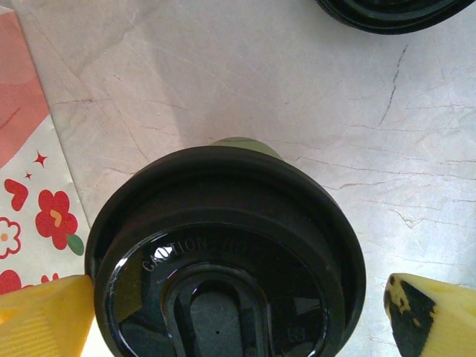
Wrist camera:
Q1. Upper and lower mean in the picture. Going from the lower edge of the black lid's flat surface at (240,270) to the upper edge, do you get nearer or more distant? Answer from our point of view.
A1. Nearer.

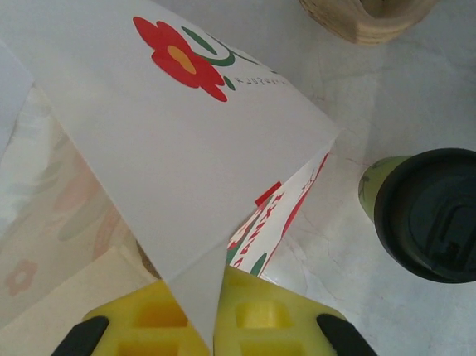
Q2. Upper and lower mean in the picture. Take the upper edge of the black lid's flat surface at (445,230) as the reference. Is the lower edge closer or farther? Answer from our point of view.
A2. Farther.

